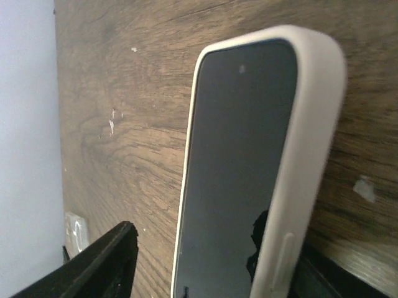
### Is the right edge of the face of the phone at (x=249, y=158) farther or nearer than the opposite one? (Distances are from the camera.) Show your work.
Normal (right, down, forward): [-0.87, 0.05, -0.48]
Result: nearer

